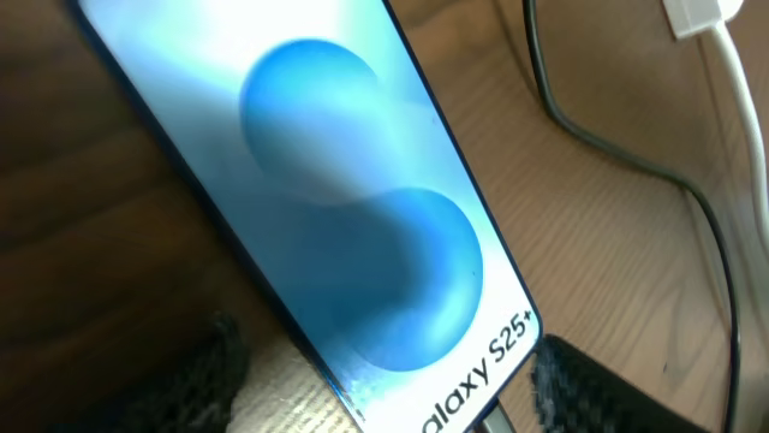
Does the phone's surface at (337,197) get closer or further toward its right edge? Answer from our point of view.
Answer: Further
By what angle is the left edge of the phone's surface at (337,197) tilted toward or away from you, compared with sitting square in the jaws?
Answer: Toward me by 29°
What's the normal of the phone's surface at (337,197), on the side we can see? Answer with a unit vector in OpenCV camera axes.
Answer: x=0.48, y=-0.03, z=-0.88
